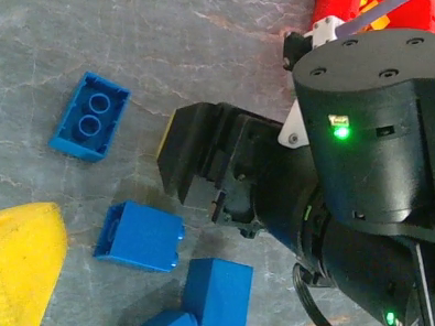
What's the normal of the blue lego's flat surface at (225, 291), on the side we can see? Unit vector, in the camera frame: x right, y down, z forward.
[0.50, -0.18, -0.84]
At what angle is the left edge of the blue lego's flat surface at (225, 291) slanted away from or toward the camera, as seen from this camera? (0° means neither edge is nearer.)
toward the camera by 31°
